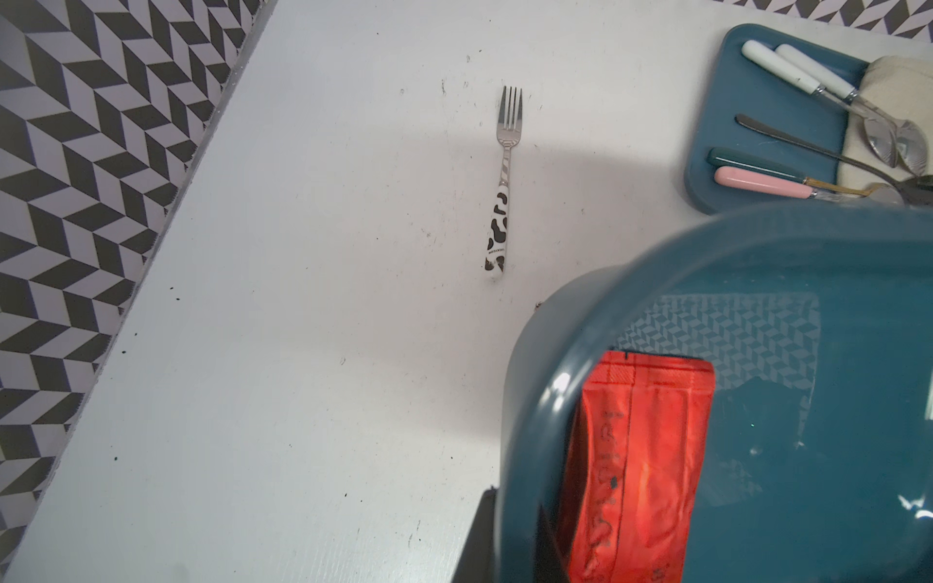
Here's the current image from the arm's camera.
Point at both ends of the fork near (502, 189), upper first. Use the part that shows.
(513, 87) and (493, 276)
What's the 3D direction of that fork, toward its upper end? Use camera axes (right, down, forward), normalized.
[0.13, -0.93, 0.34]
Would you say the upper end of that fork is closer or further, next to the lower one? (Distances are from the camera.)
further
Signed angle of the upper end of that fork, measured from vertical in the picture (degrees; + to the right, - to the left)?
6
